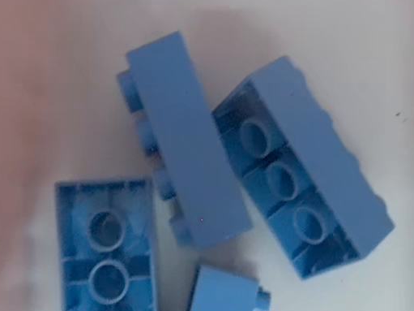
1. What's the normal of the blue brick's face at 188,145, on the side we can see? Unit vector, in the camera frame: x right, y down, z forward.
x=0.05, y=-0.13, z=-0.99
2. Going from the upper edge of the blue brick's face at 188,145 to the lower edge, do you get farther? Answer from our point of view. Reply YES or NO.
NO
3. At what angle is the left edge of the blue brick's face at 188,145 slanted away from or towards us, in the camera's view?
1 degree towards
